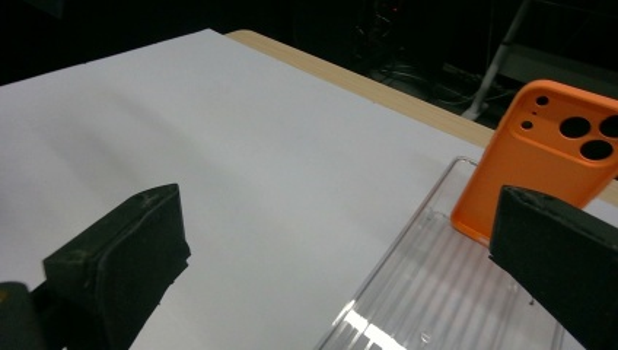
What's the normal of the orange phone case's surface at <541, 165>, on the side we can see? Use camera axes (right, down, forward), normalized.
x=-0.63, y=0.42, z=-0.65
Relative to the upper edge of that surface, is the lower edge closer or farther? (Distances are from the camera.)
Farther.
